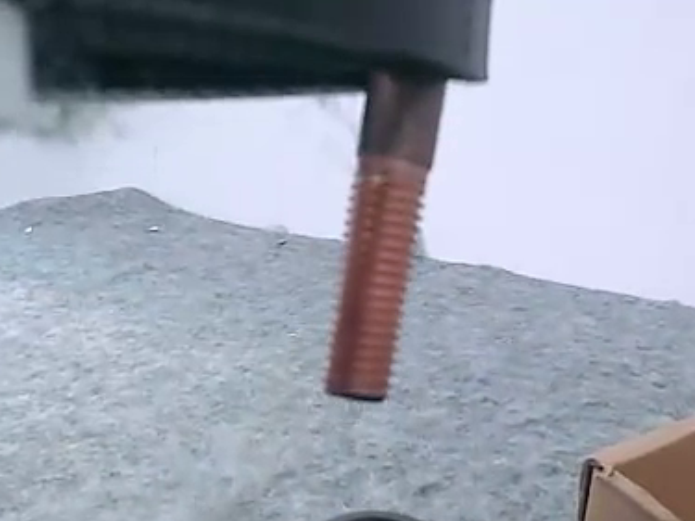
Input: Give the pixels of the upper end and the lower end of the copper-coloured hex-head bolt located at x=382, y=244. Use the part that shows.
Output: x=411, y=75 and x=355, y=398
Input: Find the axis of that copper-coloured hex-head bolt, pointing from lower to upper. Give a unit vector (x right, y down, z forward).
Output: (0.18, -0.98, 0.06)
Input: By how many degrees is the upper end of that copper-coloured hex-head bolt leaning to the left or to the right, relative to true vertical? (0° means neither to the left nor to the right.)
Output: right by 13 degrees
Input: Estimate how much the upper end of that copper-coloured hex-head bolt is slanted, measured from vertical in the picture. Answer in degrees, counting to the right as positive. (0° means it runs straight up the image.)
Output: 10
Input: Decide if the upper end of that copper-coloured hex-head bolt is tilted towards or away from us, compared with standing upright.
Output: away
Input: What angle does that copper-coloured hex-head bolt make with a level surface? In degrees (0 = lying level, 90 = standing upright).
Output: 68 degrees
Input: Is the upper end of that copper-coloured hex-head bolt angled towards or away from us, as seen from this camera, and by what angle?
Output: away by 5 degrees
